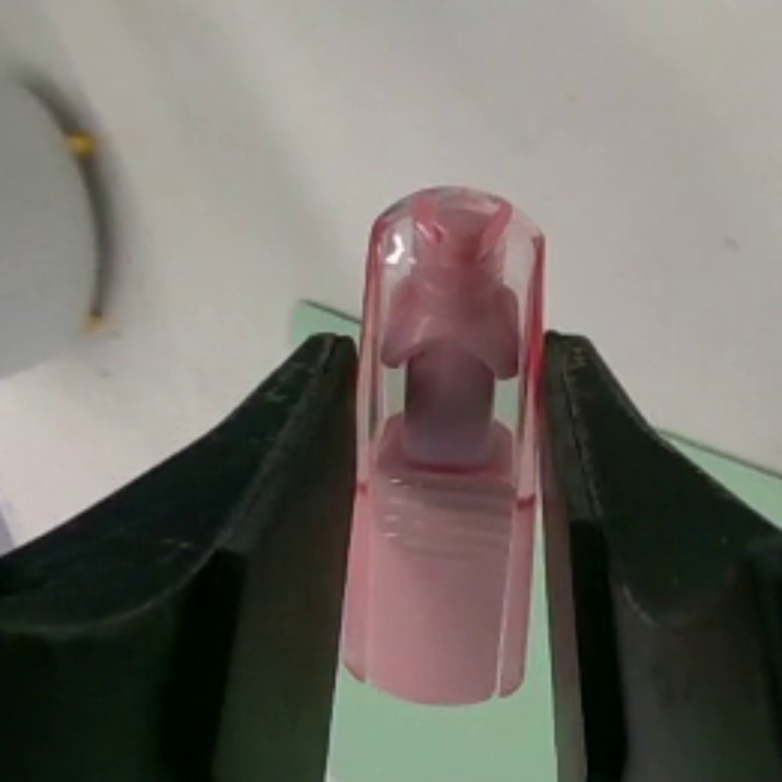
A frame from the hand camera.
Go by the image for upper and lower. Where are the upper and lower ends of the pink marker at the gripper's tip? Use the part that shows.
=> (x=466, y=190) and (x=432, y=702)
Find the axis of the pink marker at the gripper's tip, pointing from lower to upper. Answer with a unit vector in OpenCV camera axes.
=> x=0.03, y=-0.85, z=-0.53
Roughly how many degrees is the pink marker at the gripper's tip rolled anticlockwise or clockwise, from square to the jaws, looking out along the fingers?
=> clockwise by 5 degrees
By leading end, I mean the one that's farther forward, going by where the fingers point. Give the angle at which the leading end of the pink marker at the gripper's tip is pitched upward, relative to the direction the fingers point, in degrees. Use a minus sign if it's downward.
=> 64
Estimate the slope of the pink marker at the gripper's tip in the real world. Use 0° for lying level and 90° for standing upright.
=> 5 degrees
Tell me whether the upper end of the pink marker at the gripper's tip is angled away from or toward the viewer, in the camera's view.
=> toward
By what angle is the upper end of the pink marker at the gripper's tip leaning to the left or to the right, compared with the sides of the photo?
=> right by 4 degrees
